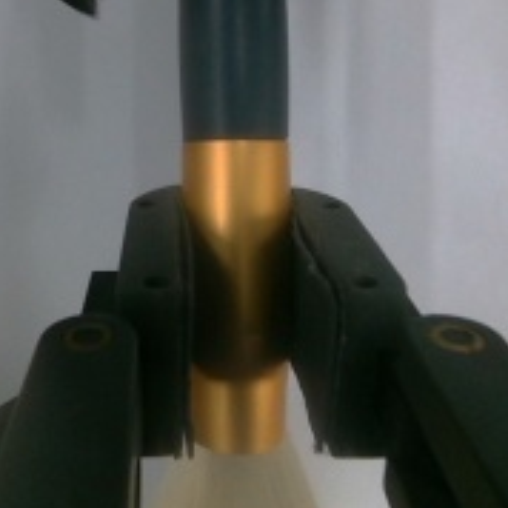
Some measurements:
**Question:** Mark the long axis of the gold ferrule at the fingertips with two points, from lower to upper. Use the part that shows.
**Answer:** column 239, row 452 and column 238, row 141

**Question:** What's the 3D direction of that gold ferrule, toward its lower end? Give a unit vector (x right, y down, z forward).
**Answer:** [0.00, 0.99, 0.17]

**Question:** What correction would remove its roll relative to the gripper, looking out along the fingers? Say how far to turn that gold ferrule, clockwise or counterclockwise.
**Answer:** turn it 1 degree clockwise

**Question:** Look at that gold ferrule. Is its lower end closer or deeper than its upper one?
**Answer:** deeper

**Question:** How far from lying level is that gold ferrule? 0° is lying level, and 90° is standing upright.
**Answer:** 7 degrees

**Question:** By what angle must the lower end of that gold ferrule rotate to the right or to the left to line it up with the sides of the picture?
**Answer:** 0 degrees

